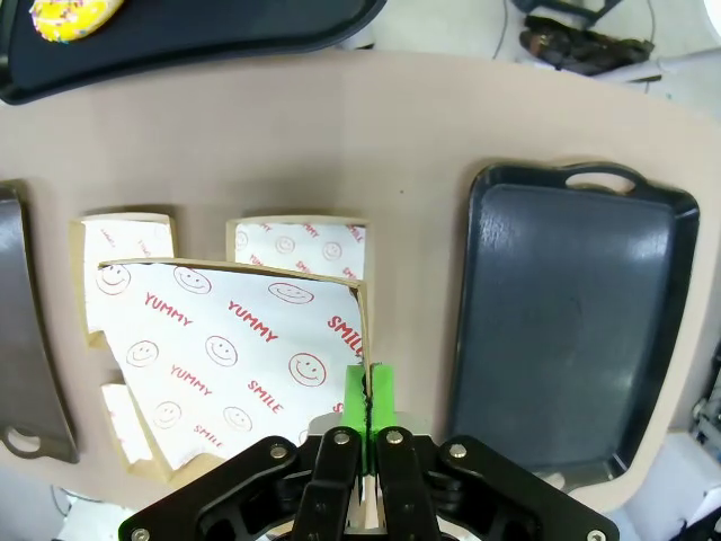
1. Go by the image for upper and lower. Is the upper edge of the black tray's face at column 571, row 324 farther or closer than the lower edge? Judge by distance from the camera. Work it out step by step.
Normal (right, down, forward): x=0.01, y=0.25, z=-0.97
Result: Closer
